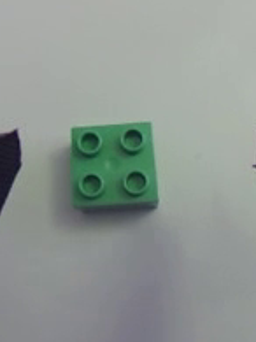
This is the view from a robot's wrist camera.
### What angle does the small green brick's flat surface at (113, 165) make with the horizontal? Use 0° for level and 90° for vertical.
4 degrees.

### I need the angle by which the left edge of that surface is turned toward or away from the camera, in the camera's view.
Away by 4 degrees.

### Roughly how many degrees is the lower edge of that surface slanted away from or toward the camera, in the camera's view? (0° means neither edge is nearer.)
Toward by 7 degrees.

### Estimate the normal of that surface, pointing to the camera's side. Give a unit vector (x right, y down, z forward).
(-0.04, -0.11, -0.99)

